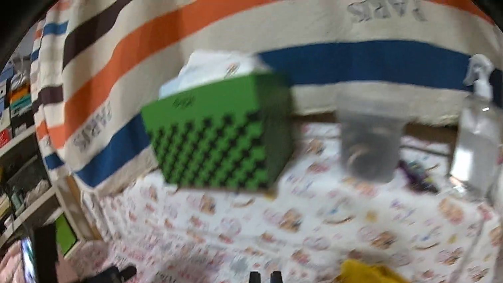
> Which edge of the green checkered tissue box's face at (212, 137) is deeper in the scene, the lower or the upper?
The lower edge.
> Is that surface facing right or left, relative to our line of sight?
Left.
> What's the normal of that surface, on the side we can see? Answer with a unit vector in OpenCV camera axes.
(-0.39, 0.32, -0.86)
